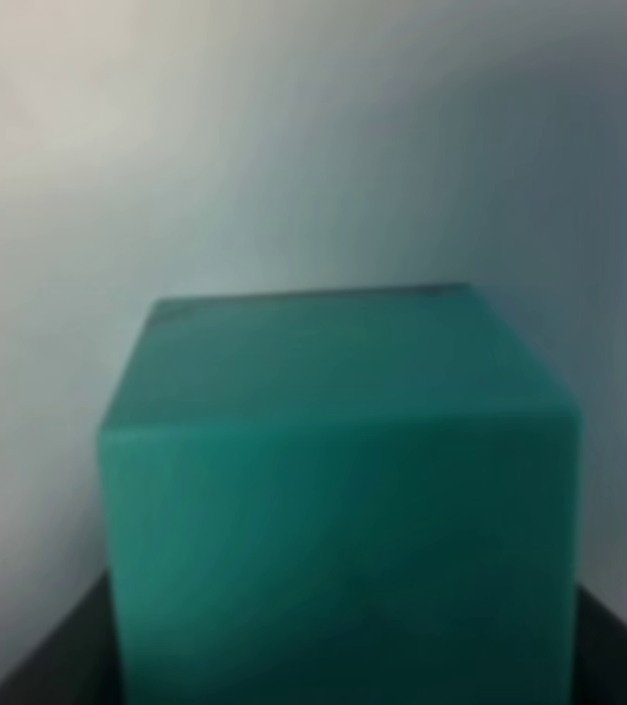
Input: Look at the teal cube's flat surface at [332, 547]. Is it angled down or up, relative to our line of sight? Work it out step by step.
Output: Normal (right, down, forward): x=0.06, y=0.26, z=-0.96
Result: Down.
